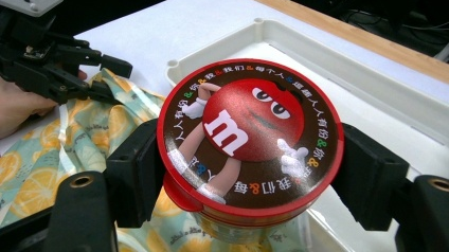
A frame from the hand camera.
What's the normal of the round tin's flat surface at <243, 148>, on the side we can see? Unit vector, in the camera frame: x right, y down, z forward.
(0.00, -0.52, -0.86)
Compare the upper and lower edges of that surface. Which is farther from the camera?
upper
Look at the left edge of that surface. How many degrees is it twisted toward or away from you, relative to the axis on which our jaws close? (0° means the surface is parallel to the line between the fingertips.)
1 deg away
